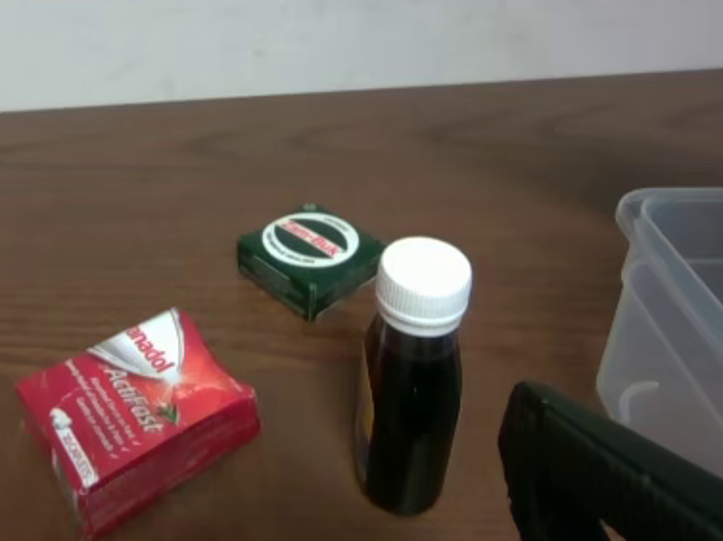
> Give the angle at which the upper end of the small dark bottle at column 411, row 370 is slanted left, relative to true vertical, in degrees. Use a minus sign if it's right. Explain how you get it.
Ends: upper column 427, row 238; lower column 394, row 512
Axis, lower to upper (right, down, forward): x=0.07, y=-0.85, z=-0.52
Up: x=0.06, y=-0.78, z=-0.62
Result: 1
